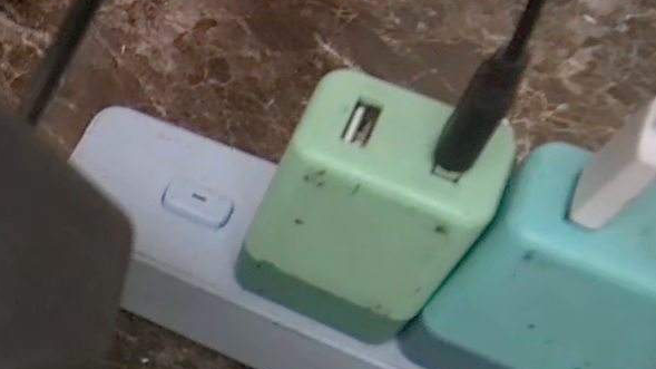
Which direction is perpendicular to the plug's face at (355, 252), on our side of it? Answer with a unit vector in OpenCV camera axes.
x=-0.28, y=0.66, z=-0.70
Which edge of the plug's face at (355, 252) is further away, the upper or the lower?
the lower edge
